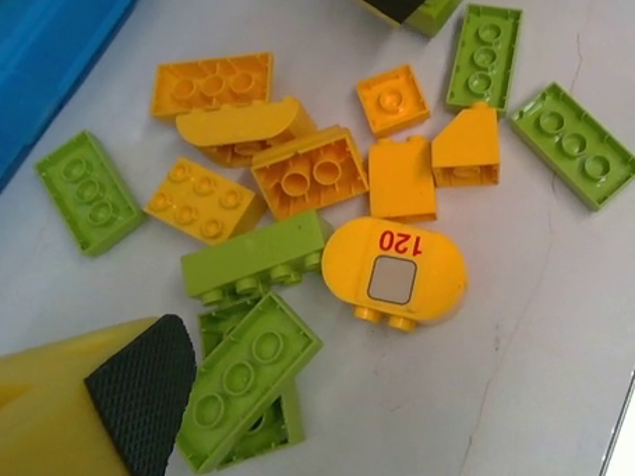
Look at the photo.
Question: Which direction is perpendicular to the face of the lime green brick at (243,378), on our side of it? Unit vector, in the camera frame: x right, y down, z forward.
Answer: x=-0.27, y=-0.29, z=-0.92

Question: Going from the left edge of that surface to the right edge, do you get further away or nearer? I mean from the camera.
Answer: Nearer.

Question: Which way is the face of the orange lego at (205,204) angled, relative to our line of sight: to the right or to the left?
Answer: To the left.

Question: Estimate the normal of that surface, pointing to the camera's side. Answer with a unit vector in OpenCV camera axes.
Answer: x=-0.29, y=-0.23, z=-0.93

